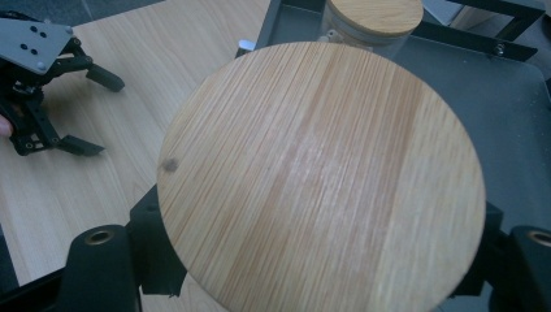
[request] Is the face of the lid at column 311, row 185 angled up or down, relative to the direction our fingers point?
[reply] up
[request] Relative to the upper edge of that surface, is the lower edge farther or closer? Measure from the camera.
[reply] closer
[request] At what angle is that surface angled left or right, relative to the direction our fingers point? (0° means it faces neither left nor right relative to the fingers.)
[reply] left by 1°
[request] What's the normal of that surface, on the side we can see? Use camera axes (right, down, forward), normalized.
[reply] x=-0.01, y=-0.39, z=-0.92
